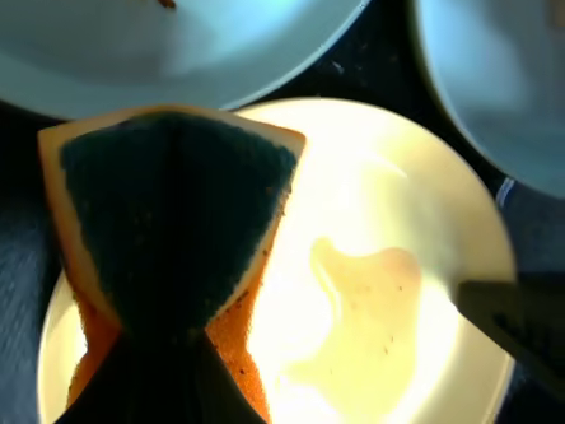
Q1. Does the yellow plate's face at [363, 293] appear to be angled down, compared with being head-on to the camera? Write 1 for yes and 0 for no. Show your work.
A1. Normal (right, down, forward): x=0.42, y=0.18, z=-0.89
Result: 1

